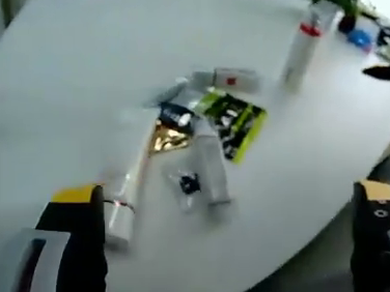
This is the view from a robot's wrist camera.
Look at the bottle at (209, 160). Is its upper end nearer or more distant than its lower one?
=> More distant.
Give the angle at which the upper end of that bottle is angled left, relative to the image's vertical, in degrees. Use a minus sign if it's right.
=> 10
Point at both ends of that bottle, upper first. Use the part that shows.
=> (202, 117) and (217, 204)
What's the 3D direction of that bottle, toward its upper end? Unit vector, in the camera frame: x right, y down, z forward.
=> [-0.09, -0.79, 0.61]
